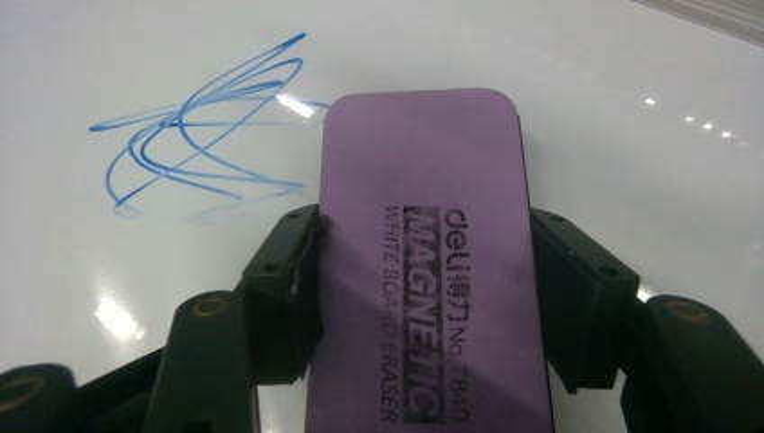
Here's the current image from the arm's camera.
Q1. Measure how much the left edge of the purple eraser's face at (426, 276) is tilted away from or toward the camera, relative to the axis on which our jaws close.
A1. 6 deg away

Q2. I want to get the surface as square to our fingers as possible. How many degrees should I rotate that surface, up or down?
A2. Turn it 34 deg down

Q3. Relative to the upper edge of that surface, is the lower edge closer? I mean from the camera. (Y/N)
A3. Y

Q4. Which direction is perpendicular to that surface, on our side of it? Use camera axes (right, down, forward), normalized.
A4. [-0.10, -0.30, -0.95]

